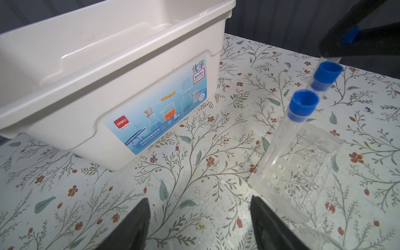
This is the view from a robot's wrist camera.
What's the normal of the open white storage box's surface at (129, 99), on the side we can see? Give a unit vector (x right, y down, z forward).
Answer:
x=0.69, y=0.60, z=-0.40
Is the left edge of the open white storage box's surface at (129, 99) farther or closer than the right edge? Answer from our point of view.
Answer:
closer
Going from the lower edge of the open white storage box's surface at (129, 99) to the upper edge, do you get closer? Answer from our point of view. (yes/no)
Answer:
yes
